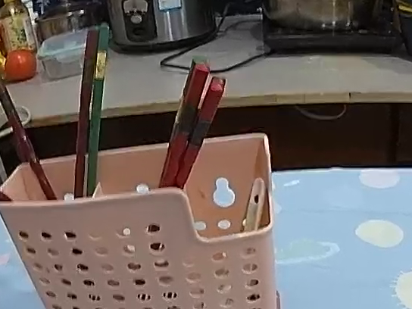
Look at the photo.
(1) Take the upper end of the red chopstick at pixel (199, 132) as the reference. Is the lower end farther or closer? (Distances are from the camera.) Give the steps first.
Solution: Ends: lower (178, 187); upper (220, 77)
Axis, upper to lower (right, down, forward): [-0.30, 0.75, 0.59]
Result: farther
